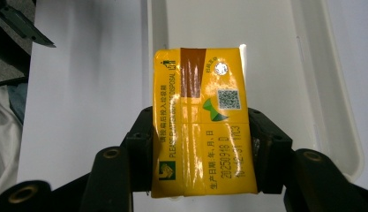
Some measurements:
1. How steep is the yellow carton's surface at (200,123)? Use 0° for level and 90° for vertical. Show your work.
Normal (right, down, forward): x=-0.01, y=-0.24, z=-0.97
Up: x=-0.02, y=-0.21, z=-0.98
Result: 2 deg
